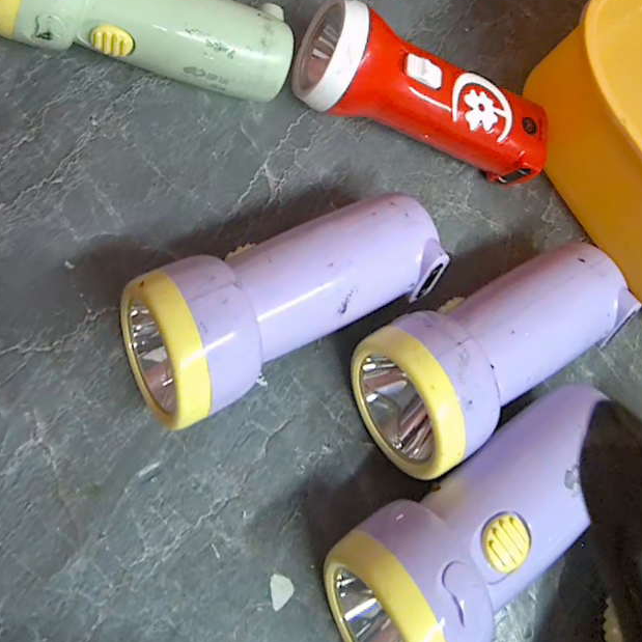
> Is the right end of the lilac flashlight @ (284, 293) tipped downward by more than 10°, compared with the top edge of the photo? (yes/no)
No
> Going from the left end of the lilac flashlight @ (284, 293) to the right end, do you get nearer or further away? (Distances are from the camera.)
Further away
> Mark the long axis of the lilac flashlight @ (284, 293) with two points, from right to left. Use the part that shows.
(431, 222) and (131, 367)
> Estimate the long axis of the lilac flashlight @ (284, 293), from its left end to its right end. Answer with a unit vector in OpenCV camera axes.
x=0.75, y=-0.37, z=0.55
